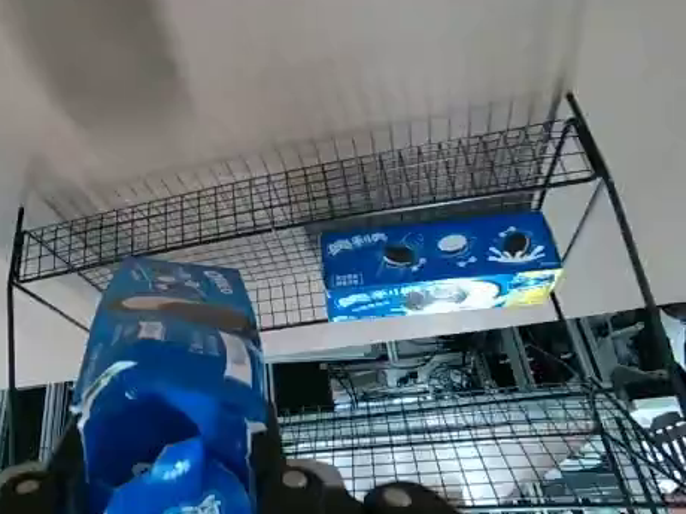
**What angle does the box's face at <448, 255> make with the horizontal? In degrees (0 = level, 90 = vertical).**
90°

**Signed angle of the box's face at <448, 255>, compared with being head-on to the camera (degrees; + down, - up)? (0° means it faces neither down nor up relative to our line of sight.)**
-28

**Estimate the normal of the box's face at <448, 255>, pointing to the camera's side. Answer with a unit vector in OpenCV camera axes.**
x=-0.03, y=-0.46, z=-0.89

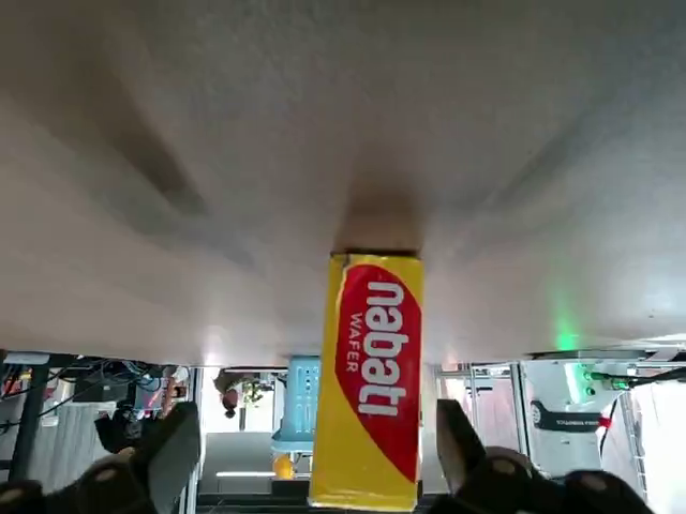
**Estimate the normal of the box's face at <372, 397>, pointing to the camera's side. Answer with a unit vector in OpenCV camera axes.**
x=-0.03, y=-0.25, z=-0.97

